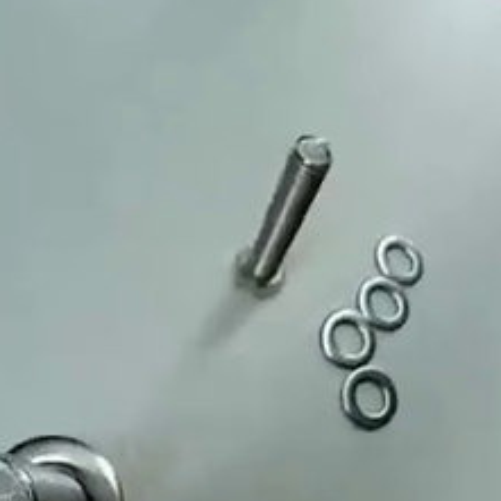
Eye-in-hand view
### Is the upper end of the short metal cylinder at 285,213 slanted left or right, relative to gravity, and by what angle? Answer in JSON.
{"direction": "right", "degrees": 1}

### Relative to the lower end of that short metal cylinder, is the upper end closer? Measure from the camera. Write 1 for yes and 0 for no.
1

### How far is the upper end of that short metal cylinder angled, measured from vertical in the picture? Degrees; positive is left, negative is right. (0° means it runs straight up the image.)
-25

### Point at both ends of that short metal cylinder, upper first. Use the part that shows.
320,138 and 249,289

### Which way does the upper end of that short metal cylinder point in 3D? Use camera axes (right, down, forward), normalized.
x=0.21, y=-0.50, z=-0.84

